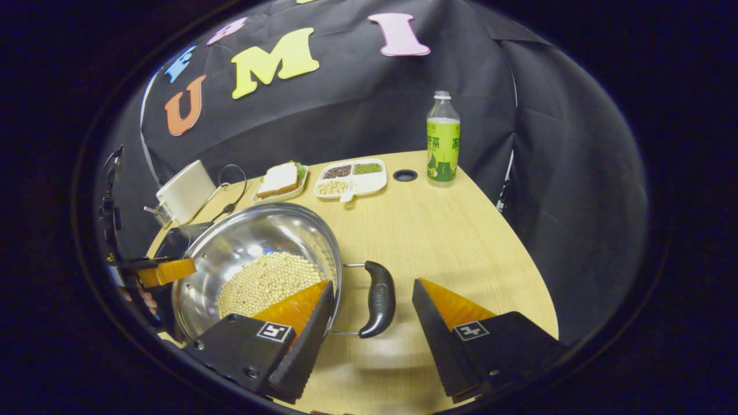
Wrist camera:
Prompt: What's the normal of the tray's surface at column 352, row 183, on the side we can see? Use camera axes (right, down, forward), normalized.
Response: x=-0.17, y=-0.75, z=-0.64

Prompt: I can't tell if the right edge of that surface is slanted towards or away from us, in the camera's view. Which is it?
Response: towards

